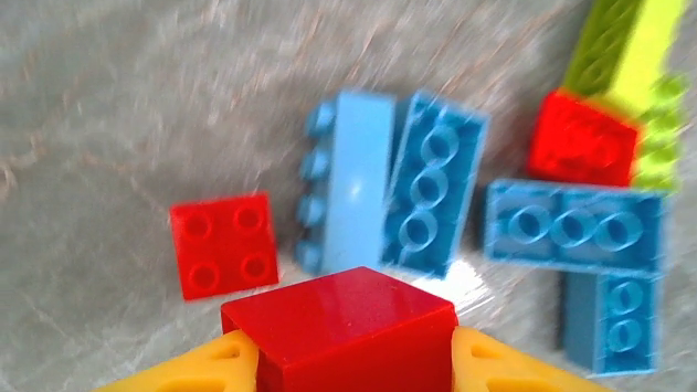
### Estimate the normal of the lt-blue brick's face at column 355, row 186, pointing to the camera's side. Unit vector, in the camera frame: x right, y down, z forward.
[0.27, -0.01, -0.96]

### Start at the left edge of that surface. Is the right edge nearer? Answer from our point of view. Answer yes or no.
no

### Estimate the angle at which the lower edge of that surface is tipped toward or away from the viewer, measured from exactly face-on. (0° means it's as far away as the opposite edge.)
2 degrees toward

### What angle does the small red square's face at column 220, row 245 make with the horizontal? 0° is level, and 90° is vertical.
1 degree

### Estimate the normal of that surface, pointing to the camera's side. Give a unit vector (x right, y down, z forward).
[0.27, -0.02, -0.96]

